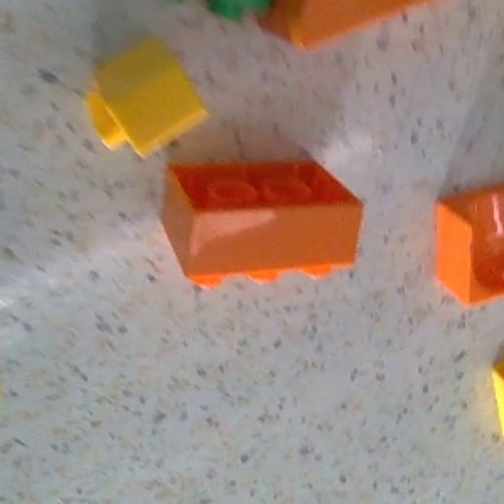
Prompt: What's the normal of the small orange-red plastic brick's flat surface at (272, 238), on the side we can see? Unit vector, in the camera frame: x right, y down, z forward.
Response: (0.30, 0.48, -0.83)

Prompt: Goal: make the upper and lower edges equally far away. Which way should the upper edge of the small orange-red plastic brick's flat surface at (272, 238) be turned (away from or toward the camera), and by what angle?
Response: turn it away from the camera by 29 deg

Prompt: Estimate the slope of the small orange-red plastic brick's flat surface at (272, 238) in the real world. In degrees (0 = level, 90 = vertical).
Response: 1 deg

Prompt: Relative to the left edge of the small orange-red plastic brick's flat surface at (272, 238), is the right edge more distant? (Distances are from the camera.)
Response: yes

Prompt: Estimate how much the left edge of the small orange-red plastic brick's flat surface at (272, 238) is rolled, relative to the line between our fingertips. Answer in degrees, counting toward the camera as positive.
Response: 18

